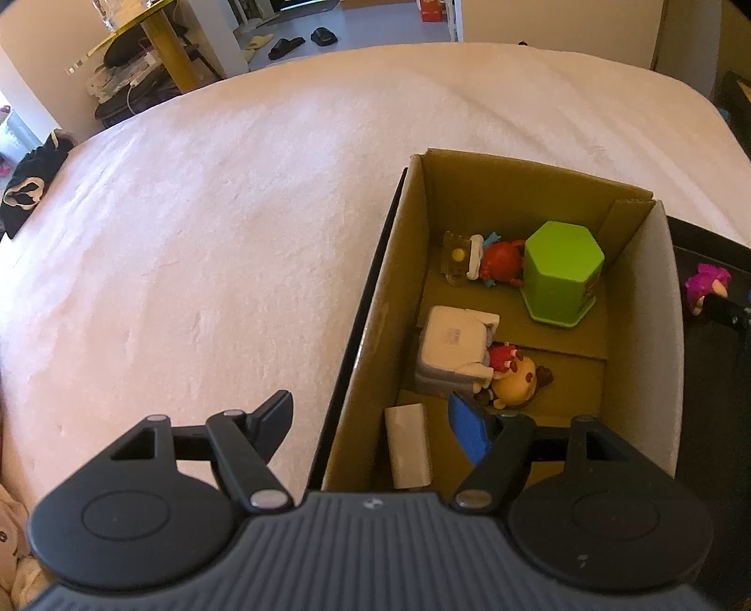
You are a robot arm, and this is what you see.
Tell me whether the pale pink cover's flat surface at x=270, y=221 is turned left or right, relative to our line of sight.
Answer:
Left.
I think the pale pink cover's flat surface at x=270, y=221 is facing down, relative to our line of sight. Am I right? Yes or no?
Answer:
No.
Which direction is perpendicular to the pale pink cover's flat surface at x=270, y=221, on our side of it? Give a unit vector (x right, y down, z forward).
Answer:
(-0.18, -0.45, -0.87)
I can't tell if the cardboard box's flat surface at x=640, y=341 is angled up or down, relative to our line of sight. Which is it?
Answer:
Up.
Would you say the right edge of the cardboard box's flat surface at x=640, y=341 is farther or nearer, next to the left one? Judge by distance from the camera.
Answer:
Nearer.
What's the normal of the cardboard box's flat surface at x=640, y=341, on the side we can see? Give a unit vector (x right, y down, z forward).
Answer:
(-0.96, -0.15, 0.23)
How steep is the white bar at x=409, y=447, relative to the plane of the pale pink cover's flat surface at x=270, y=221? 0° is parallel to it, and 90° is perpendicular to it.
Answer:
10 degrees.
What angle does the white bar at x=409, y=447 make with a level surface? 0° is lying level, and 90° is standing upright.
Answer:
9 degrees.
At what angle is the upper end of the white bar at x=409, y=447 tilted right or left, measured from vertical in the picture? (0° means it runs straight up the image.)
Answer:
4 degrees left.
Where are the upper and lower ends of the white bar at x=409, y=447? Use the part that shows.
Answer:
x=405, y=404 and x=412, y=490
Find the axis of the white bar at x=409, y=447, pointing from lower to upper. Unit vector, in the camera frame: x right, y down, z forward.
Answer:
(-0.07, -0.95, 0.31)
